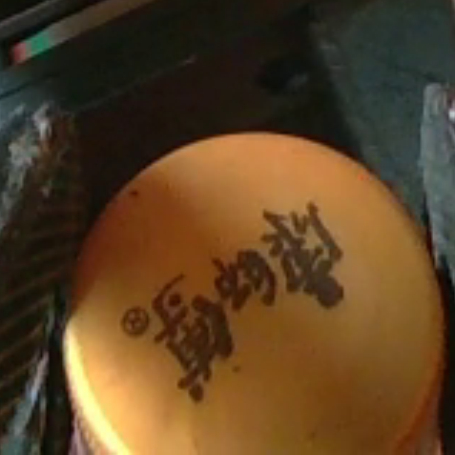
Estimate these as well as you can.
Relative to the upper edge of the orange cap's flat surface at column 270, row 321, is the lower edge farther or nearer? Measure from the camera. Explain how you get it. Normal (right, down, forward): (-0.08, -0.27, -0.96)
Result: nearer
